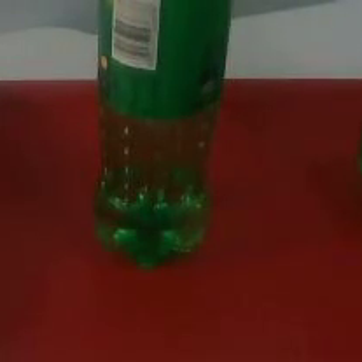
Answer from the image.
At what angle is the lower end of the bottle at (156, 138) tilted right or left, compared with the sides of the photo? left by 5°
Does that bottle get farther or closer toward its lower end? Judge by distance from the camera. farther
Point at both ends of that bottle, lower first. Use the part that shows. (146, 266) and (167, 0)
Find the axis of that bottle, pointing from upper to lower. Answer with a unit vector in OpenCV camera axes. x=-0.07, y=0.75, z=0.66
